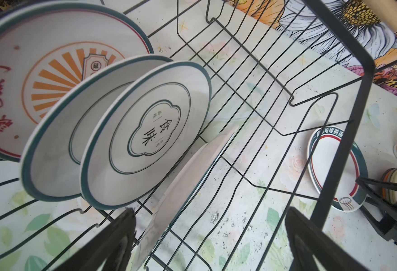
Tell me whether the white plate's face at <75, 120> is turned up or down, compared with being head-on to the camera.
Down.

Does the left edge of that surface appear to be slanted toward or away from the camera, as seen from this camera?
Toward.

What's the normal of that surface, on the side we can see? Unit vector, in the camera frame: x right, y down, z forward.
x=0.78, y=0.63, z=-0.05

